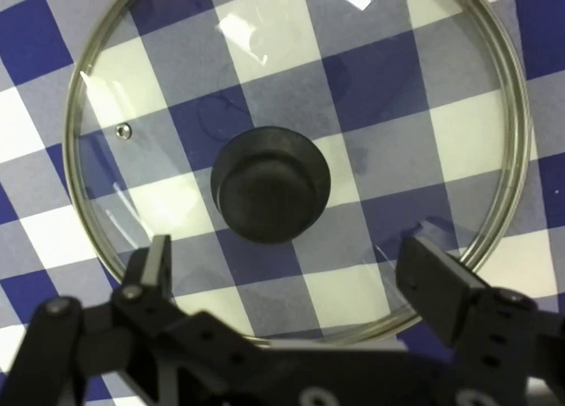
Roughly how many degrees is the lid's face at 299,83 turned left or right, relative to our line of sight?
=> 0°
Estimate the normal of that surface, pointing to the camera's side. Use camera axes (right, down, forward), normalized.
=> [-0.04, 0.35, -0.93]
